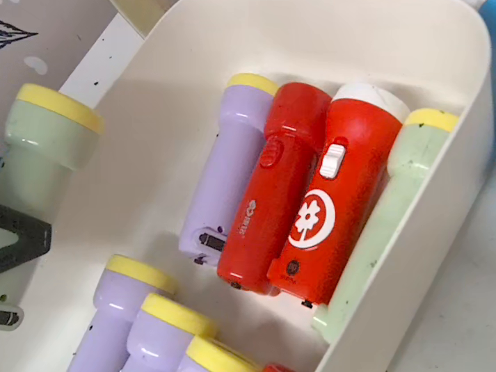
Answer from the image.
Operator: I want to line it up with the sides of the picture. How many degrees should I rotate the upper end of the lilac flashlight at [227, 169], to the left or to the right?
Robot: turn it 18 deg left
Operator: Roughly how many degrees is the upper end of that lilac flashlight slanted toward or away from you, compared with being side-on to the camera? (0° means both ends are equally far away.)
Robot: 21 deg away
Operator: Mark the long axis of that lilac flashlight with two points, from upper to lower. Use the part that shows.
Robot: [257, 74] and [197, 263]
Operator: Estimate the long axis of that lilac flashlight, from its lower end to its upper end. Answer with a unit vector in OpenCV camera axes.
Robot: [0.29, -0.90, 0.32]
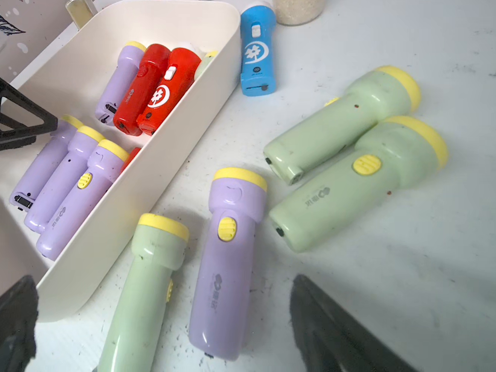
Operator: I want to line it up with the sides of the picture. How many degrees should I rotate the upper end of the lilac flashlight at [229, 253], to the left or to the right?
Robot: turn it 9 deg left
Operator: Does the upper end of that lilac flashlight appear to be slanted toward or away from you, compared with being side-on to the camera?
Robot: away
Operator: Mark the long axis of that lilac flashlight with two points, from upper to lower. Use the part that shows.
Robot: [242, 168] and [212, 356]
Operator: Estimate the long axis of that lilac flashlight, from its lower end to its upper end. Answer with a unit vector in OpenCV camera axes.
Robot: [0.16, -0.91, 0.39]
